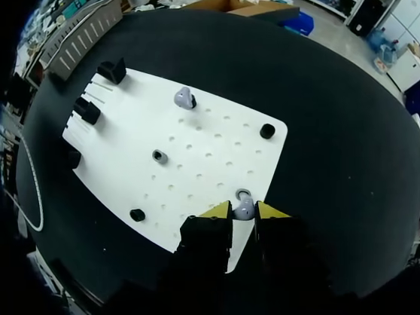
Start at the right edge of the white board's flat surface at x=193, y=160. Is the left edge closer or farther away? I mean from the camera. farther away
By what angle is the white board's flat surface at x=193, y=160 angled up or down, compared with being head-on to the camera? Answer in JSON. {"direction": "up", "degrees": 11}
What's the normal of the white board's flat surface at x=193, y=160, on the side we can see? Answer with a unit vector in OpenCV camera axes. [-0.11, -0.19, -0.98]
